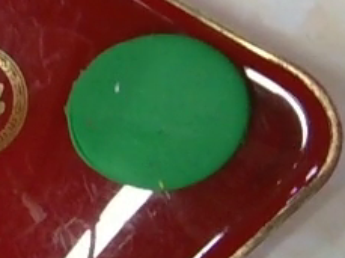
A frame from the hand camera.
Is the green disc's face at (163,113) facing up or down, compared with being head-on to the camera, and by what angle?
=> 0 degrees
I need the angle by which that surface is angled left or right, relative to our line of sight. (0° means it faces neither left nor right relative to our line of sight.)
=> 15 degrees left
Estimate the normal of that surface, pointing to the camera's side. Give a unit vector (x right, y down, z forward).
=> (-0.25, 0.01, -0.97)
